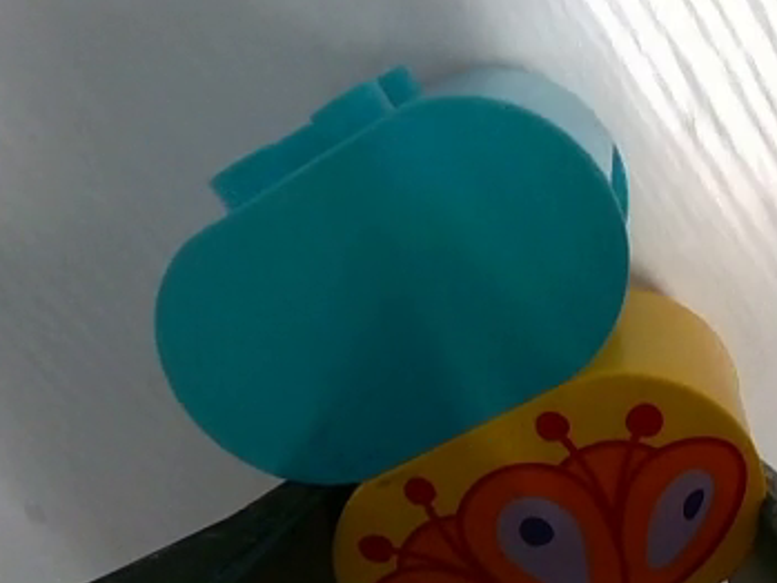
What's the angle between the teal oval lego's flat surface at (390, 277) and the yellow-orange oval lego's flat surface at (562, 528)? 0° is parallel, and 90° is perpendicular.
4°
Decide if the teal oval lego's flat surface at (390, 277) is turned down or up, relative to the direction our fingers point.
up
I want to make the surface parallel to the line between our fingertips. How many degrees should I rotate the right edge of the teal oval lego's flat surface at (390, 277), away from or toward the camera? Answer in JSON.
{"turn": "toward", "degrees": 2}
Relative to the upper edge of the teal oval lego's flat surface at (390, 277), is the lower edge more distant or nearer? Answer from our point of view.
more distant
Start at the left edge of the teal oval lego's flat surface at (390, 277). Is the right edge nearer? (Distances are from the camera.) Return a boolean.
true
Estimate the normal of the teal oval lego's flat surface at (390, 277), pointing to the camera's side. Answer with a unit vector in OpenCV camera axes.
x=-0.17, y=0.32, z=-0.93
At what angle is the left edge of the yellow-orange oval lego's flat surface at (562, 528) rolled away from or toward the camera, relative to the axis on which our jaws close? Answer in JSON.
{"direction": "toward", "degrees": 3}
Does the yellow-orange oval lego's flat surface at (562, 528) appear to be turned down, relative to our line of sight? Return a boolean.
true
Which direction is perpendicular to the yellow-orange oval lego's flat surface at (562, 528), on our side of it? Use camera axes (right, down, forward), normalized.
x=-0.15, y=0.38, z=-0.91
